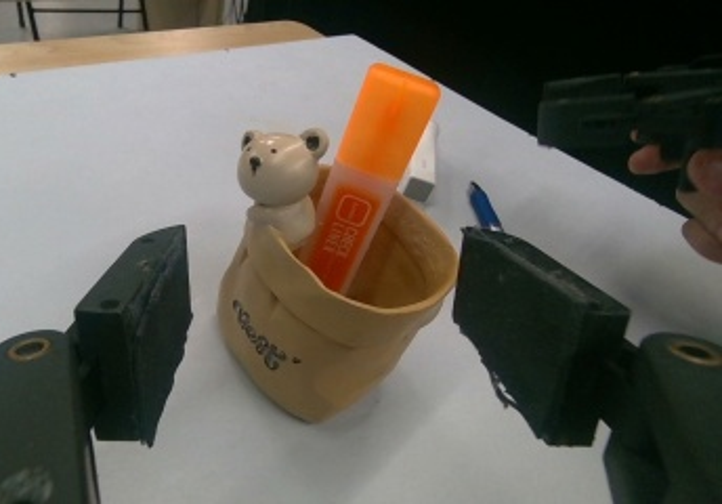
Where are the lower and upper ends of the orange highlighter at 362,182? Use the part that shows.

322,284 and 406,70

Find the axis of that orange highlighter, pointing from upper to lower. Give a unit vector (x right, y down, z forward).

x=-0.34, y=0.80, z=0.50

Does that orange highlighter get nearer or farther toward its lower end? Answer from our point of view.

Farther.

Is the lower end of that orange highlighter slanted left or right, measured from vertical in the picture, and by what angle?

21 degrees left.

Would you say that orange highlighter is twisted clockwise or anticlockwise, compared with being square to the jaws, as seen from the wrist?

Clockwise.

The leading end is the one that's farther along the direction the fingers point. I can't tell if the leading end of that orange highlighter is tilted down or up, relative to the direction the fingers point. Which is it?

Down.

